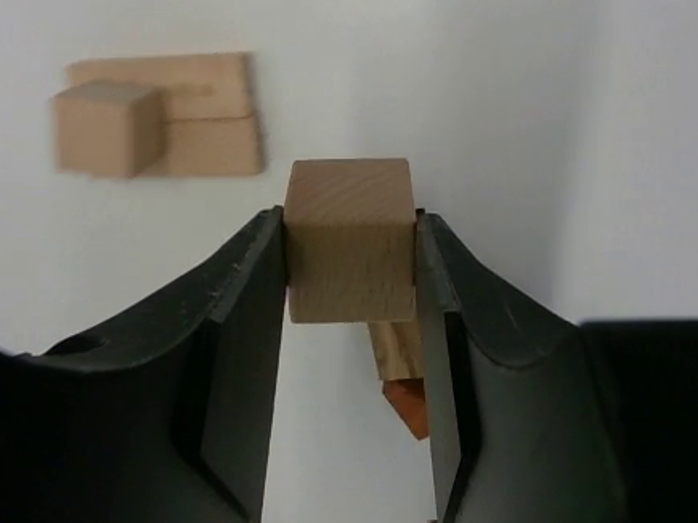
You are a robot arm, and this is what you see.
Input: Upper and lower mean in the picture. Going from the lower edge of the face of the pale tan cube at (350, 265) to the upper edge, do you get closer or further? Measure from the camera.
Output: Closer.
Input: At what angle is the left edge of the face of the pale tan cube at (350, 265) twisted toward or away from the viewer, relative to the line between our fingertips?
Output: Away from the viewer by 1 degree.
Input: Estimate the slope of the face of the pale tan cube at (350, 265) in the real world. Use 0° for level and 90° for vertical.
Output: 11 degrees.
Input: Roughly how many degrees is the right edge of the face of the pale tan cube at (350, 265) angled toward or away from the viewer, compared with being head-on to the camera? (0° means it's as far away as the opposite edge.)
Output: Toward the viewer by 3 degrees.
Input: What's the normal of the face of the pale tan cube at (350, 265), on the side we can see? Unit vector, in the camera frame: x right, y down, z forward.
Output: (-0.05, 0.59, -0.80)
